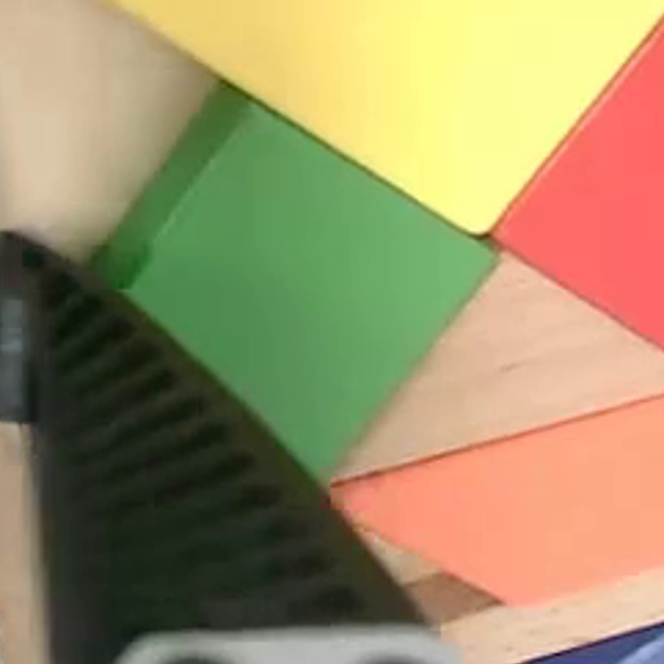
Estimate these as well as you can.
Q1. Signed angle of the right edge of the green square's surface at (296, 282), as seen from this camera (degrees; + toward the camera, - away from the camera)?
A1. -24

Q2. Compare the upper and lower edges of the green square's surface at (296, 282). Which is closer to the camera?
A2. The upper edge

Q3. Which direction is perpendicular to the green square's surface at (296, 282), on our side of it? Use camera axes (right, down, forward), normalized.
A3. x=0.38, y=0.44, z=-0.81

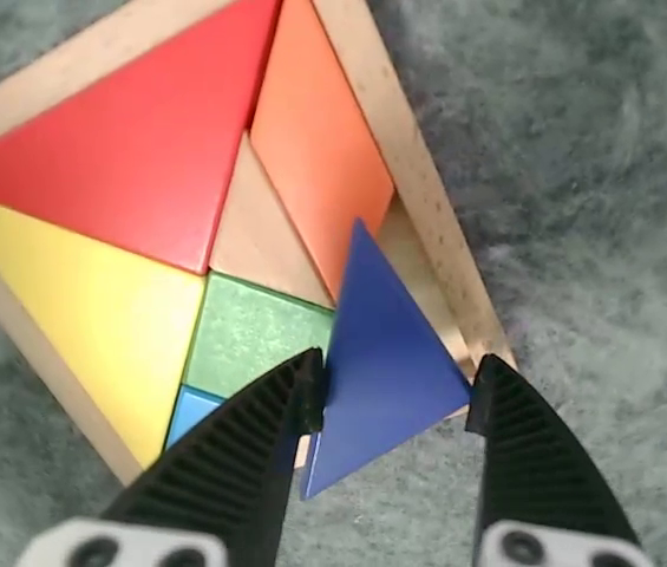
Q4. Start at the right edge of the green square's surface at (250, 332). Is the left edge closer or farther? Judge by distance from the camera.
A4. Farther

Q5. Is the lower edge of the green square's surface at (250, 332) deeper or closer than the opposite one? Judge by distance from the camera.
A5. Deeper

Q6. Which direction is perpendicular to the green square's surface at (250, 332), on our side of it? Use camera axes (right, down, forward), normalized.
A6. x=-0.22, y=0.41, z=-0.88

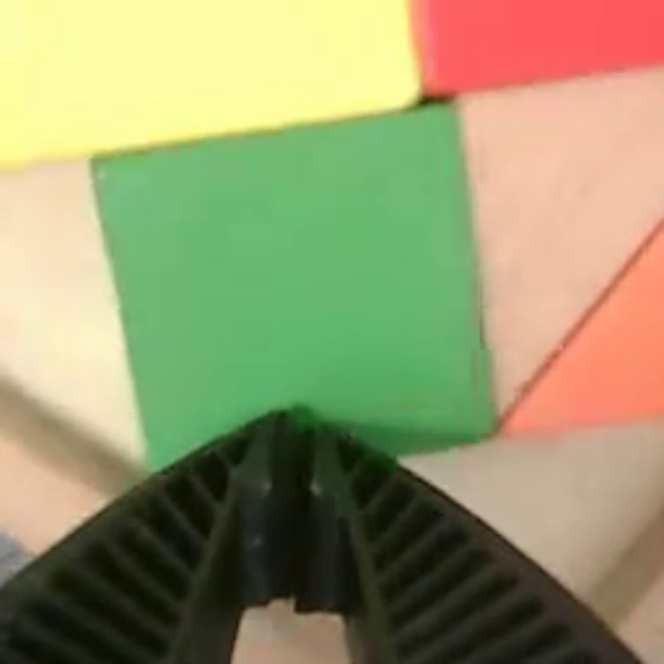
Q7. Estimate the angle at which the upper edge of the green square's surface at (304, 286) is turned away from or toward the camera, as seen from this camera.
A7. 16° toward the camera

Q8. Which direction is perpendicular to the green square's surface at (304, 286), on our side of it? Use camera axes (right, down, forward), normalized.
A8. x=-0.03, y=0.31, z=-0.95

